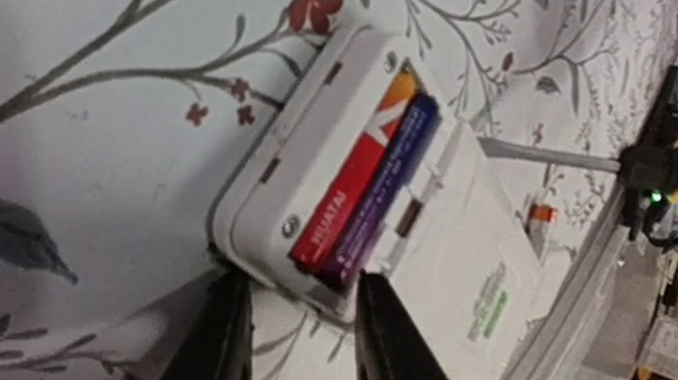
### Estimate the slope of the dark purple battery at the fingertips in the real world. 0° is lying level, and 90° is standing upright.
1 degree

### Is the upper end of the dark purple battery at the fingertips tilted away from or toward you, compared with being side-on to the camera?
away

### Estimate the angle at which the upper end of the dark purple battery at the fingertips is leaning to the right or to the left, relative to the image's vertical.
right by 29 degrees

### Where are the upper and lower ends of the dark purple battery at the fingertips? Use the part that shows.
column 433, row 98 and column 328, row 286

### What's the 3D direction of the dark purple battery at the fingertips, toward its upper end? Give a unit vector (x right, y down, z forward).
x=0.49, y=-0.82, z=0.30

